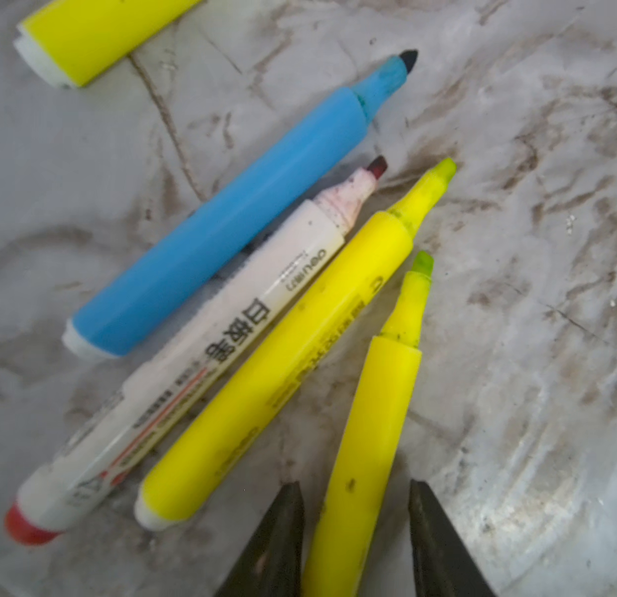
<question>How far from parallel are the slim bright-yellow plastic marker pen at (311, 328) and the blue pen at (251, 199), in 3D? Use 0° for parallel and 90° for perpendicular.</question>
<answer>6 deg</answer>
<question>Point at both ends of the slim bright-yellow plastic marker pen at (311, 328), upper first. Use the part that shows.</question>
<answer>(452, 160) and (144, 527)</answer>
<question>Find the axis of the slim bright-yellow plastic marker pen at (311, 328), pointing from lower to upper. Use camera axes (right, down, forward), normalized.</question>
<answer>[0.67, -0.74, 0.04]</answer>
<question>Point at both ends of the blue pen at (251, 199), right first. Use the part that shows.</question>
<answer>(417, 51) and (77, 355)</answer>
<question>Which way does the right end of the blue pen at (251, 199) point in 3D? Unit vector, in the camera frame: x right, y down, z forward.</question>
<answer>[0.74, -0.67, 0.02]</answer>
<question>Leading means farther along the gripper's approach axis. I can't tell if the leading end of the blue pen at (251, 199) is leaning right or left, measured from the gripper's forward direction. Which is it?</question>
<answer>right</answer>
